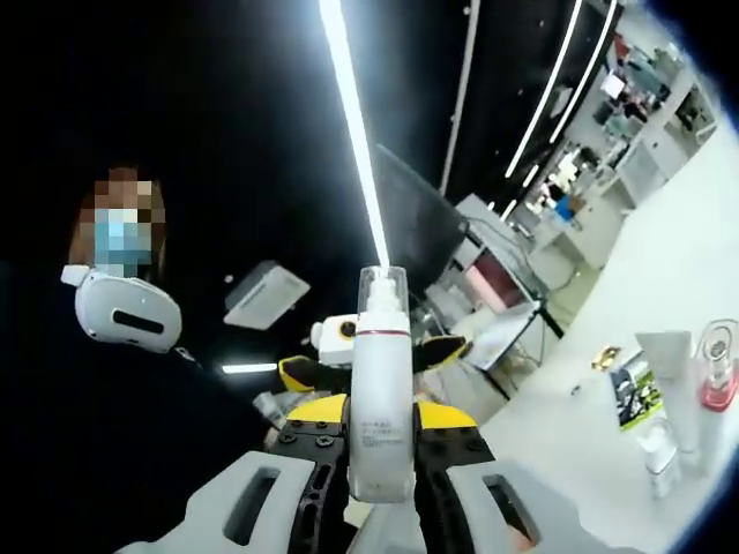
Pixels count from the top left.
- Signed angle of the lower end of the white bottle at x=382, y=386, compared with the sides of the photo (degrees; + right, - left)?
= -1
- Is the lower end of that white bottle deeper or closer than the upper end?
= closer
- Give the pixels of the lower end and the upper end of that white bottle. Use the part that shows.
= x=381, y=502 and x=384, y=267
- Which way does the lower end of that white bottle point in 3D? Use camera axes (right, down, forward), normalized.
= x=-0.04, y=0.82, z=-0.56
